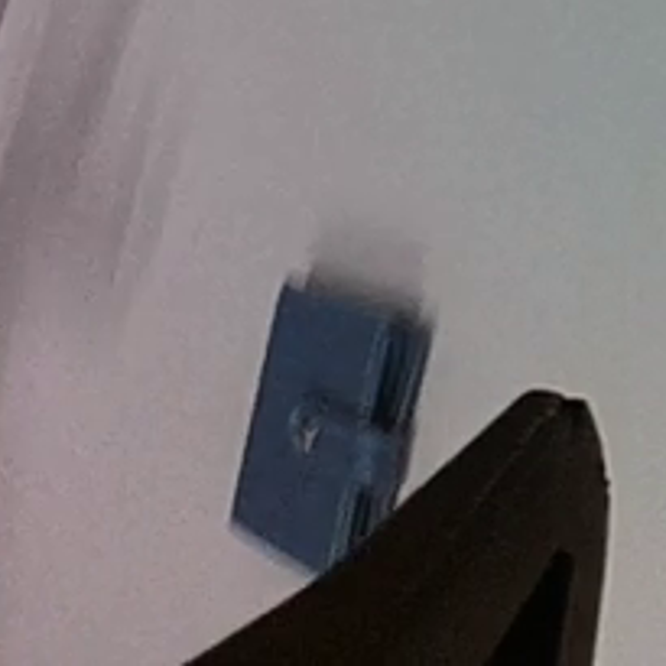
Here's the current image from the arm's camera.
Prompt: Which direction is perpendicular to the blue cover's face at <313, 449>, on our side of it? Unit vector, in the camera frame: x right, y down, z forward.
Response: [-0.73, -0.19, -0.66]

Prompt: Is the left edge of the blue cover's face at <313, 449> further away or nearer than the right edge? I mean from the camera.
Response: further away

